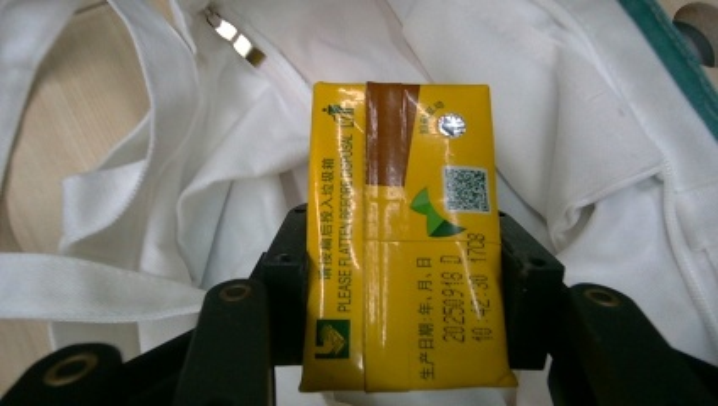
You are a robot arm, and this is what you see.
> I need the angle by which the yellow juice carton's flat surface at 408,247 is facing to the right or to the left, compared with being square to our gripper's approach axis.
1° left.
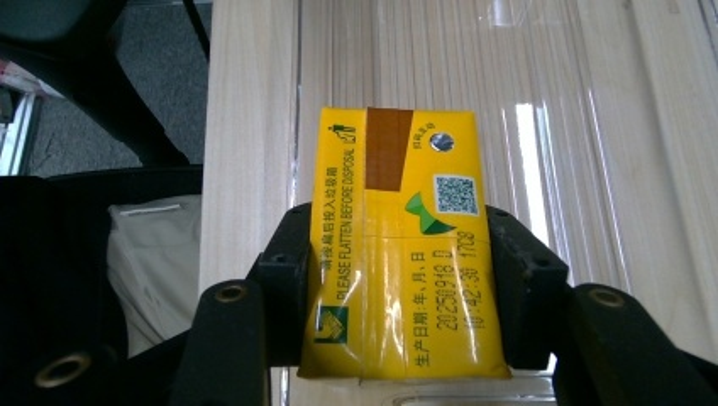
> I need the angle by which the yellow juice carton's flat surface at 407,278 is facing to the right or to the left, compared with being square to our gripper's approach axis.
1° right.
